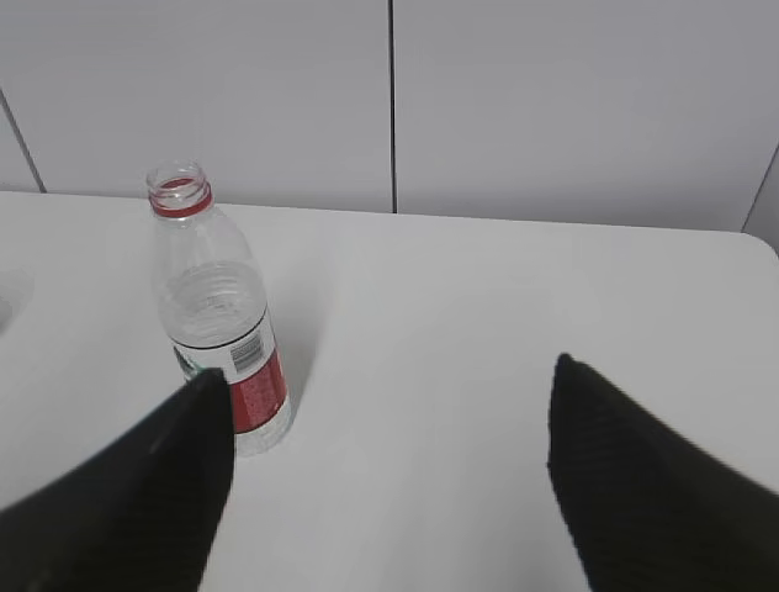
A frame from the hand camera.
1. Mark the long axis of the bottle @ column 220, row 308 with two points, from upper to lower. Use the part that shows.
column 157, row 168 and column 280, row 443
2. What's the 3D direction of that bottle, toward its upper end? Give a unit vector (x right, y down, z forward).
(-0.17, -0.77, -0.62)
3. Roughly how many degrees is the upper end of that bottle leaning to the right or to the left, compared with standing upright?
6 degrees to the left
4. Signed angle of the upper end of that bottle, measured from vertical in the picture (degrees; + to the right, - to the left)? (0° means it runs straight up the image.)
-24
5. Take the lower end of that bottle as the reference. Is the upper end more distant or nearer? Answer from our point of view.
Nearer
